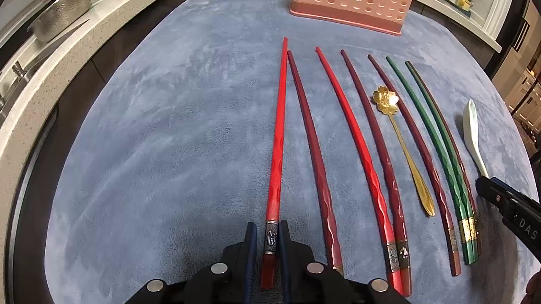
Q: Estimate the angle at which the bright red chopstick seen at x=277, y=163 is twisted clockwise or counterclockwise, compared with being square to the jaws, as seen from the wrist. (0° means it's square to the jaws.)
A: CW by 7 degrees
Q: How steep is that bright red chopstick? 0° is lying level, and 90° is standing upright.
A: 0 degrees
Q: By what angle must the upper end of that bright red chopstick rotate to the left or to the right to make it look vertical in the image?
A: turn it left by 4 degrees
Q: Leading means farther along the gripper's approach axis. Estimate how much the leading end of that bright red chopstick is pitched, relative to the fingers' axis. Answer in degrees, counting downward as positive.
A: -50
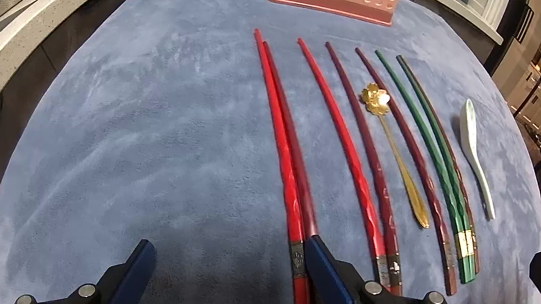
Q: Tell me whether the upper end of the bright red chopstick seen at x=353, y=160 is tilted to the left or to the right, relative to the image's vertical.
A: left
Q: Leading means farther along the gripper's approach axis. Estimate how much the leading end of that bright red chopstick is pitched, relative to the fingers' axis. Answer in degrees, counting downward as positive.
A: -48
